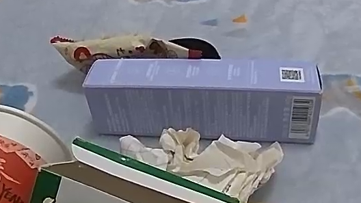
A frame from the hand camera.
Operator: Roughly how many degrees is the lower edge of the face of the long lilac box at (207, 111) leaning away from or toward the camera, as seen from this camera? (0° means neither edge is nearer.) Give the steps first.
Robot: Normal (right, down, forward): x=-0.15, y=0.61, z=-0.78
Result: 39° away from the camera.
